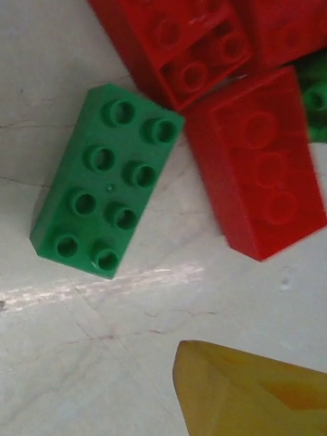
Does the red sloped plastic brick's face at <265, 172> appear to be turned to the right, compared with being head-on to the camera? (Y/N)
Y
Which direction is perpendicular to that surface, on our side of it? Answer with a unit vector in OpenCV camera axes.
x=0.46, y=0.20, z=-0.86
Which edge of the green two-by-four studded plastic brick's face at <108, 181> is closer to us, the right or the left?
Left
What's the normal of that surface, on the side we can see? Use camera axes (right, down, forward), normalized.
x=0.46, y=0.22, z=-0.86
